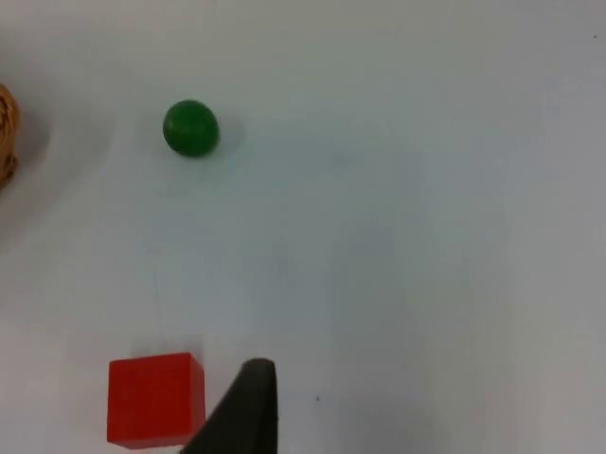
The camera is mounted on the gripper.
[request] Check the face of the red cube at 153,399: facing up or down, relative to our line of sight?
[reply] Up
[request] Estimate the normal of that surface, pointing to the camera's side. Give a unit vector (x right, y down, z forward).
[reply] x=-0.05, y=-0.49, z=-0.87
